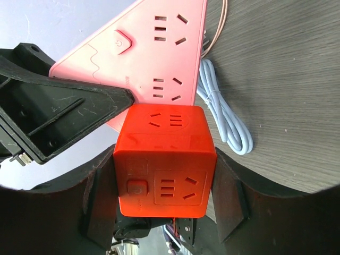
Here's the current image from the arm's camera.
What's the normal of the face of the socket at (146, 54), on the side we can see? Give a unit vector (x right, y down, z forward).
[-0.07, 0.47, -0.88]
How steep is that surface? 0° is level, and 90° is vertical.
61 degrees
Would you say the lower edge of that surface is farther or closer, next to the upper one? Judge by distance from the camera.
farther
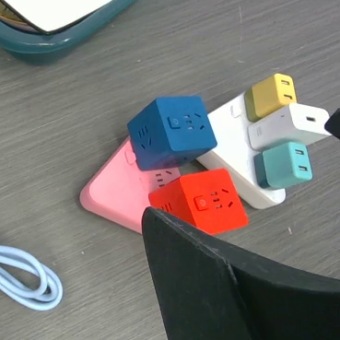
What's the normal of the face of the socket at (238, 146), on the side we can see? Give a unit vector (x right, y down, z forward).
[0.51, -0.29, -0.81]
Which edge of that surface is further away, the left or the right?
right
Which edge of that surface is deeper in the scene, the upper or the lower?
upper
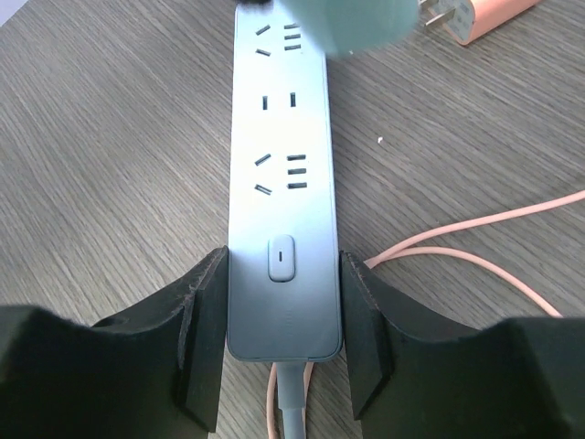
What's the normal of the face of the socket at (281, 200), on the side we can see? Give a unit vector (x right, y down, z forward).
[-0.14, -0.28, -0.95]
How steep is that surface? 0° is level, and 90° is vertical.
6 degrees
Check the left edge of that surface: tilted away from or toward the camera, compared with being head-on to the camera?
away
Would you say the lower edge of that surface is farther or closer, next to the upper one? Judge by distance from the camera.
closer
